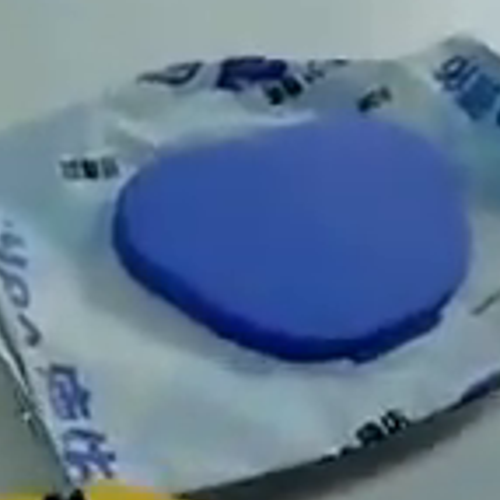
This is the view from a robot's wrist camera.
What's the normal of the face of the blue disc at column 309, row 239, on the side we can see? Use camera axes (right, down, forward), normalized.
(0.34, -0.54, -0.77)
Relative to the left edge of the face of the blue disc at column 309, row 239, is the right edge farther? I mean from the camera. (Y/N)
Y
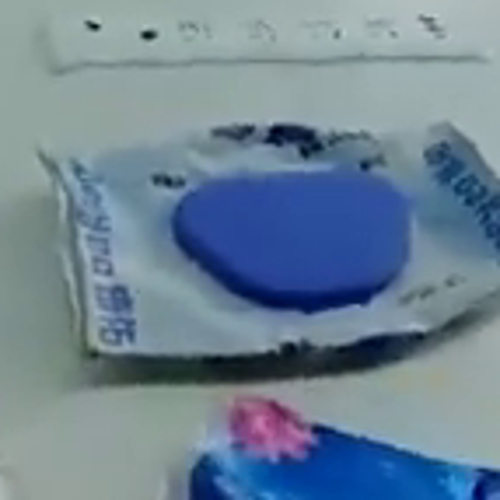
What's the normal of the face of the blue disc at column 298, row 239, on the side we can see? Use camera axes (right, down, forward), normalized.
(0.22, -0.64, -0.74)
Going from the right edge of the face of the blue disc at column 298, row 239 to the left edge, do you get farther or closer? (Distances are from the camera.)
Closer.
